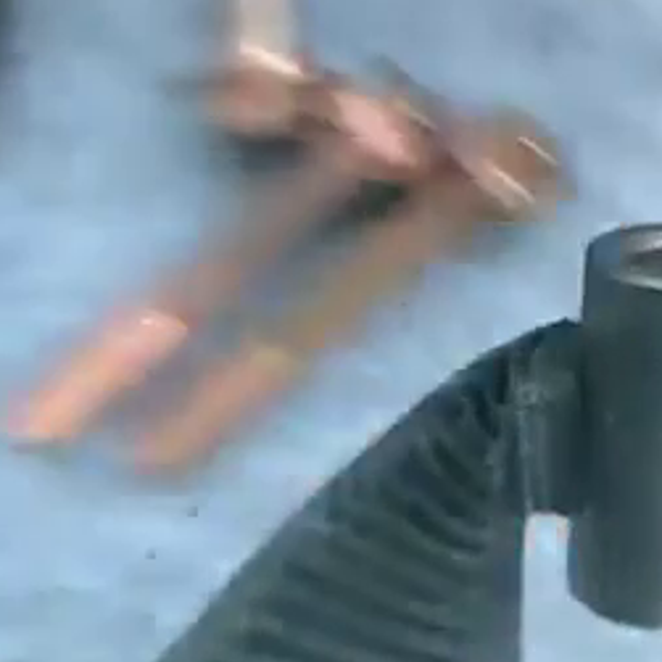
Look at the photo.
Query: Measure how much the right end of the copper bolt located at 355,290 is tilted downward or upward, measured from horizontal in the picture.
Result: Up by 40 degrees.
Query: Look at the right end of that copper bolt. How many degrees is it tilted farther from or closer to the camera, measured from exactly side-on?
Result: Closer by 24 degrees.
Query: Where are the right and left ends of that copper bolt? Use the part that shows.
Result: 543,136 and 140,468
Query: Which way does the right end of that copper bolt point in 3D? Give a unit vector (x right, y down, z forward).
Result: x=0.69, y=-0.59, z=-0.43
